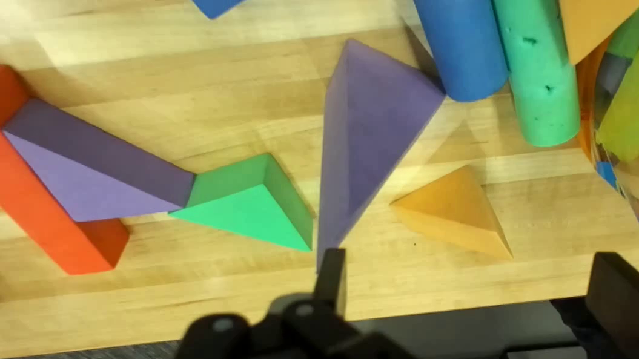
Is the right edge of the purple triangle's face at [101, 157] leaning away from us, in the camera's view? yes
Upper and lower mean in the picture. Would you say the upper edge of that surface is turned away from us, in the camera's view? yes
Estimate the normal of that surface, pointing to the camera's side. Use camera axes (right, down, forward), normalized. [0.56, -0.61, -0.55]
